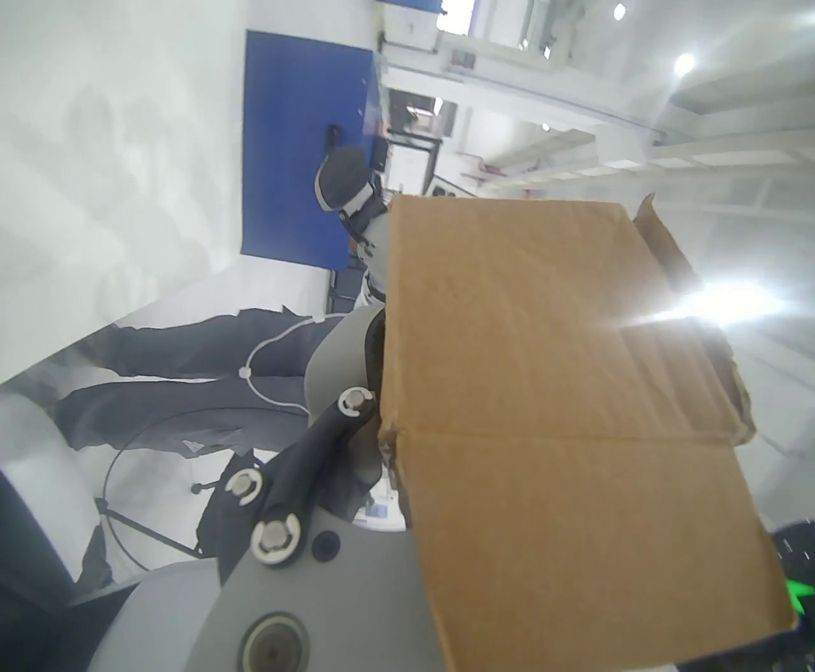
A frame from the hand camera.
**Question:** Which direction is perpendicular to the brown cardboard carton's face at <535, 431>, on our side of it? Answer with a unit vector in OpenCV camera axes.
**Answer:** x=0.07, y=-0.51, z=-0.86

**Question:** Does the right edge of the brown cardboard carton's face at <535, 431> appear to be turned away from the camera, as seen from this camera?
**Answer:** yep

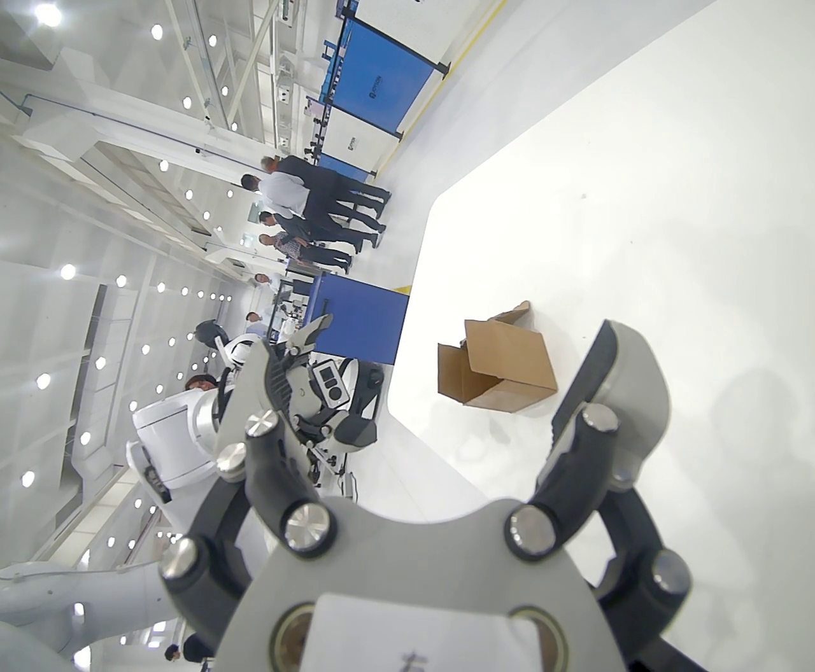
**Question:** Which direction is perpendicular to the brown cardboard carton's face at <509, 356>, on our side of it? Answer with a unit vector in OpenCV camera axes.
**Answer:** x=0.33, y=-0.50, z=-0.80

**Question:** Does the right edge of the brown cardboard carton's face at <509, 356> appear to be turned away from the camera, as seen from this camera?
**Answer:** yep

